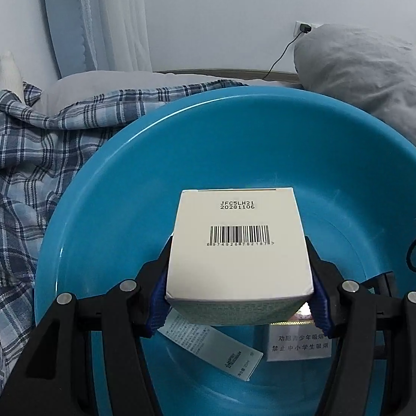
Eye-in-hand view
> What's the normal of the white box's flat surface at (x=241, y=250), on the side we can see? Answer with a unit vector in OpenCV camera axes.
x=-0.10, y=-0.59, z=-0.80
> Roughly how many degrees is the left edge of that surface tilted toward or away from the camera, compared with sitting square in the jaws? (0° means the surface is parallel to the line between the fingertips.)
away from the camera by 1 degree
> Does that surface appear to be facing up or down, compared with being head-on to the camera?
up
